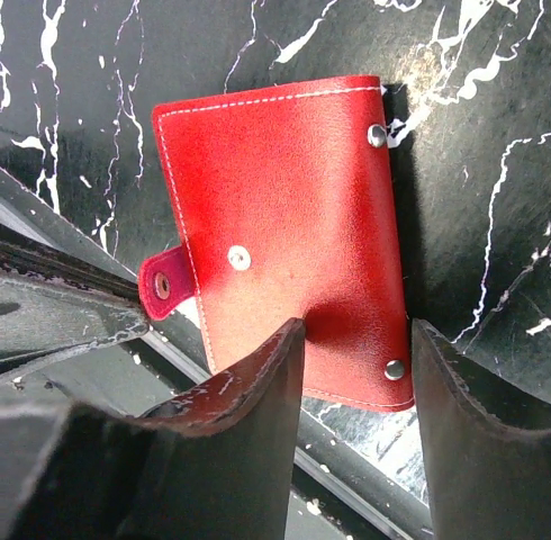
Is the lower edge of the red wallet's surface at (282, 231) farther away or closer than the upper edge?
farther away
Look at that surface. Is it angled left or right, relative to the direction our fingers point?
left
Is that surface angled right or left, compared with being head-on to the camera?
left
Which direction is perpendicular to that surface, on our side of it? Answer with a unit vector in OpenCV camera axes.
[-0.50, 0.34, -0.80]
